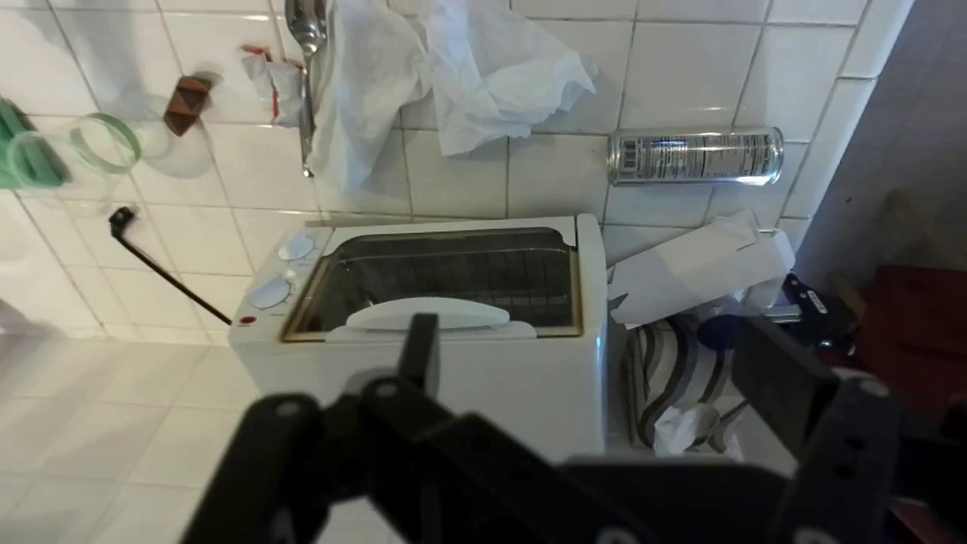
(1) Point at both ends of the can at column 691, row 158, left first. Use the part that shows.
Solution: column 608, row 161 and column 783, row 154
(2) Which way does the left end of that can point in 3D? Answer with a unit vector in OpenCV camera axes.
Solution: x=-1.00, y=0.03, z=0.02
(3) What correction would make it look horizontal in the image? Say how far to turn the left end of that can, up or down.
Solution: Turn it 2° up
